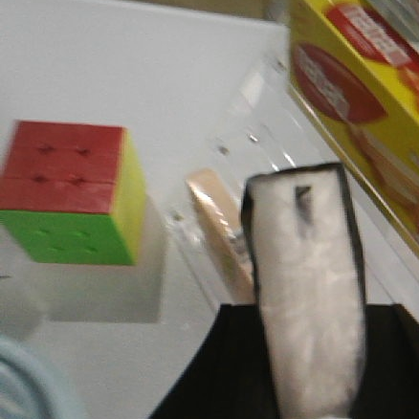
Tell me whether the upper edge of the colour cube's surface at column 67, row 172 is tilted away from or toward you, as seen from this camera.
away
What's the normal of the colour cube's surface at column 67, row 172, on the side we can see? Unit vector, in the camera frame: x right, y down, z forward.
[0.01, -0.50, -0.87]
